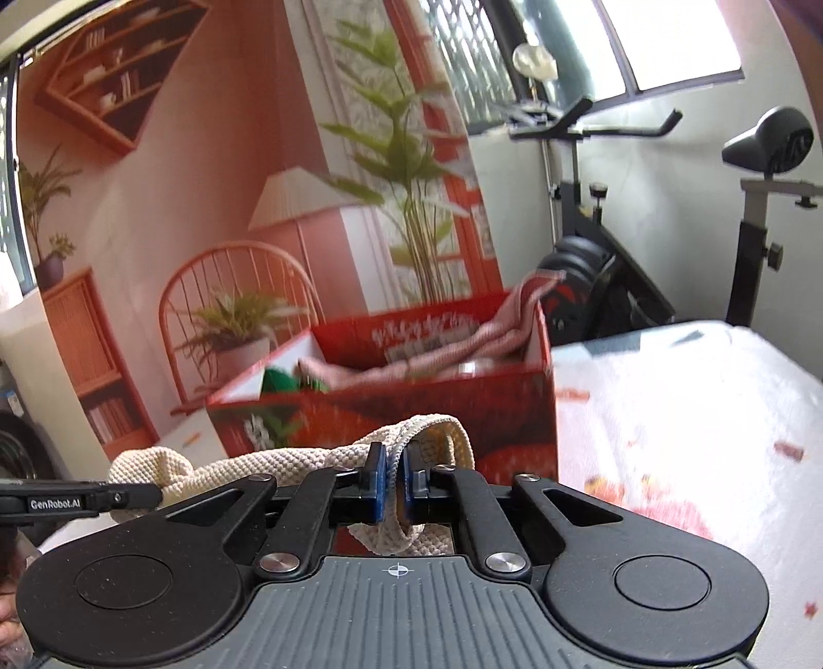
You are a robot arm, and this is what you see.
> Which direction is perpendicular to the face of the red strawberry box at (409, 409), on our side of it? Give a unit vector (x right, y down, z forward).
(-0.26, 0.33, -0.91)
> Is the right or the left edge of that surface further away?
the left edge
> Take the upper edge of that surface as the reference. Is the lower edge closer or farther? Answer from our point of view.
farther
